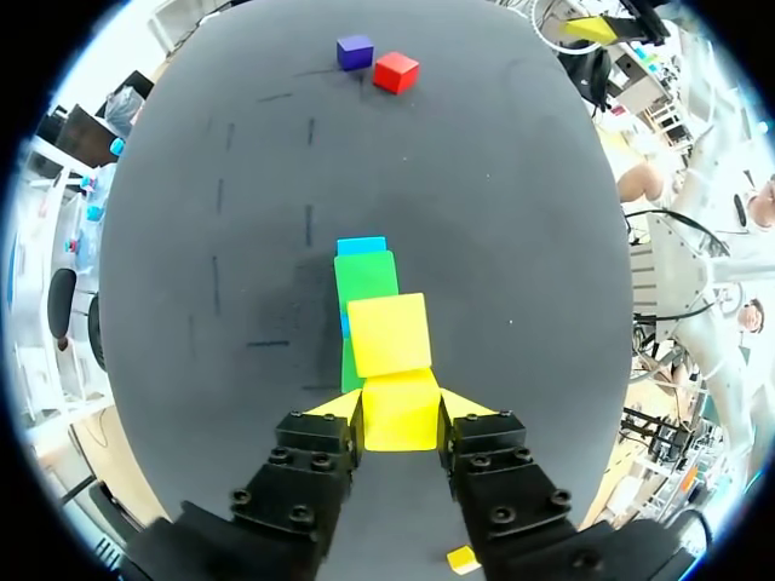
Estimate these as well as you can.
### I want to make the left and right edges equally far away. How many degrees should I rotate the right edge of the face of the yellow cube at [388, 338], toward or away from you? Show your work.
Normal (right, down, forward): x=0.10, y=-0.01, z=-0.99
Result: Turn it 6° toward me

